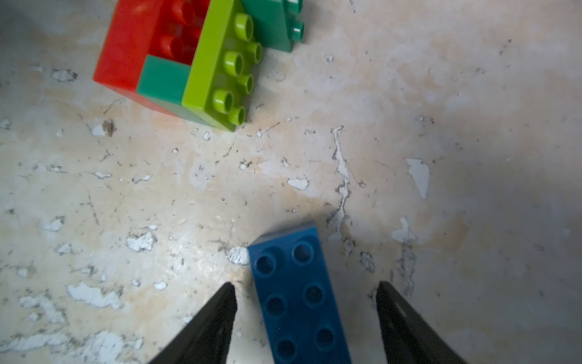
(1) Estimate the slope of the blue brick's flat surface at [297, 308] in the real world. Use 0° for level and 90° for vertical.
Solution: 3°
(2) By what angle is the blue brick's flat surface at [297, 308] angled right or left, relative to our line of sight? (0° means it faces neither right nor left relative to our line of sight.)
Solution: 1° left
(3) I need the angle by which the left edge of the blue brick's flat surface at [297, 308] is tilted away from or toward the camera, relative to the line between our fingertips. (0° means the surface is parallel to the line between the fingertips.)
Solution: 0°
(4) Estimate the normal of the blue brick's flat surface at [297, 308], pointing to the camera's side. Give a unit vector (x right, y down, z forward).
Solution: [-0.04, -0.08, -1.00]
